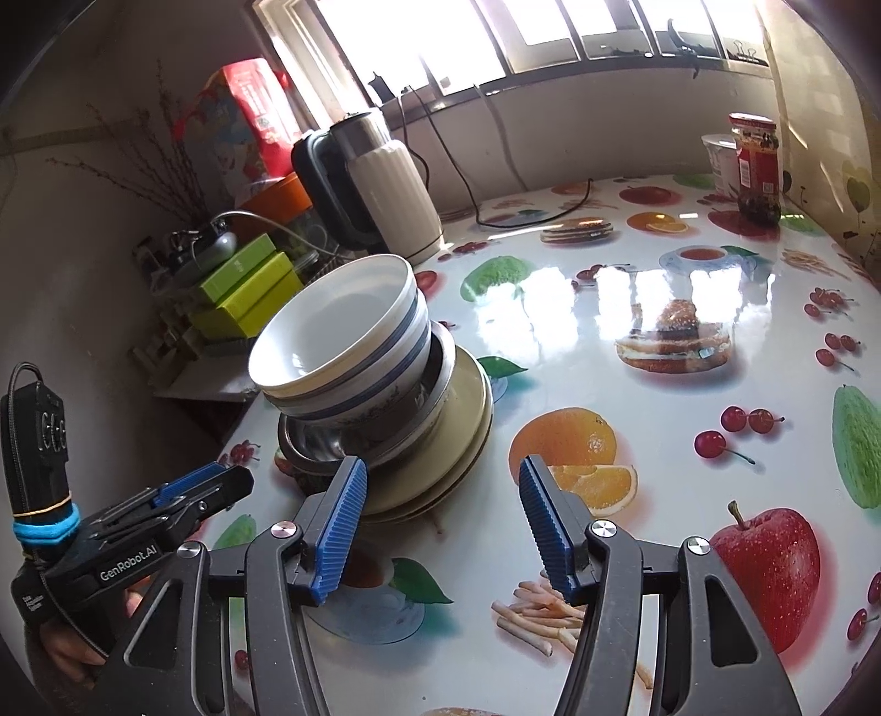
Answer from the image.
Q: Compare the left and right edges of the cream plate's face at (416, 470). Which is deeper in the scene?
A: The left edge
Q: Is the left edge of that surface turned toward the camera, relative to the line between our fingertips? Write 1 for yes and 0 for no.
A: 0
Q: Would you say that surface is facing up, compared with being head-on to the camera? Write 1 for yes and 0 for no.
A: 1
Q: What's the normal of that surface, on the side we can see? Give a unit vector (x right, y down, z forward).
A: [-0.44, -0.78, -0.44]
